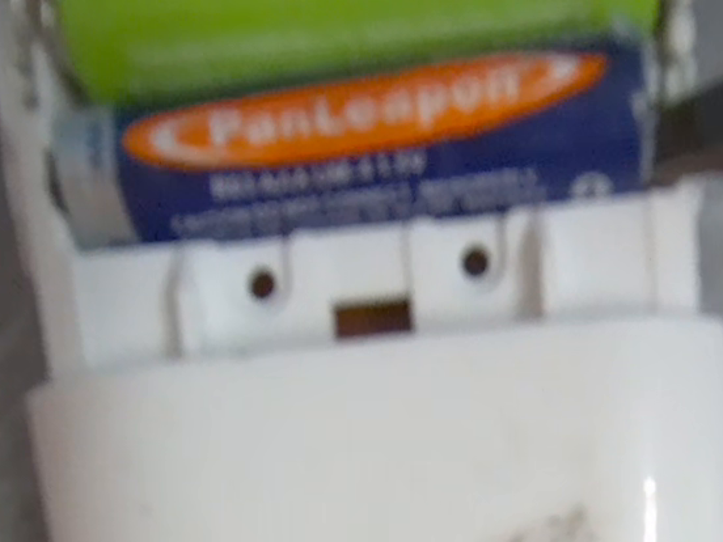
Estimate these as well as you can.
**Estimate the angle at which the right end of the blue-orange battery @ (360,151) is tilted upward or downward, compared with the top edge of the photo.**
9 deg upward.

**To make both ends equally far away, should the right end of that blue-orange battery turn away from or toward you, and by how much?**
Turn it 4 deg away from me.

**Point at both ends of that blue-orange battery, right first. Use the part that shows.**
(651,103) and (63,201)

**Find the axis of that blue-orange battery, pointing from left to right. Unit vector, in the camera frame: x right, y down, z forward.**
[0.98, -0.16, -0.08]

